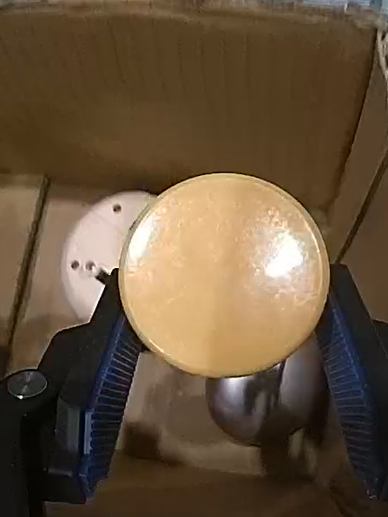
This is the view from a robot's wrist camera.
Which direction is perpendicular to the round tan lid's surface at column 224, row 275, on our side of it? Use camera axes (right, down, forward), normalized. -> (-0.04, -0.02, -1.00)
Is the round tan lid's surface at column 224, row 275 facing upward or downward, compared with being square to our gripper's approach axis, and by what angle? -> Up by 28 degrees.
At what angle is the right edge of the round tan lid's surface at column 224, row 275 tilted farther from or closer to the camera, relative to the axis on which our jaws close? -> Farther by 1 degree.
